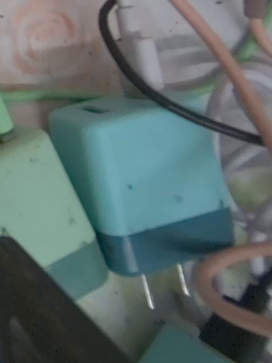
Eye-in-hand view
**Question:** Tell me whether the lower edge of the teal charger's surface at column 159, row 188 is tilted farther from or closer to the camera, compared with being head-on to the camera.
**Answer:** farther

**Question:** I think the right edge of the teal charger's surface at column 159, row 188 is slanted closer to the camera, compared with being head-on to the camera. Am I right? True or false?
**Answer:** false

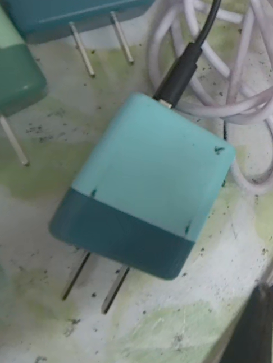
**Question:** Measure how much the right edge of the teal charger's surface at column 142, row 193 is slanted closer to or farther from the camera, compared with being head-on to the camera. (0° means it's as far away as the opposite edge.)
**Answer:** 7 degrees farther

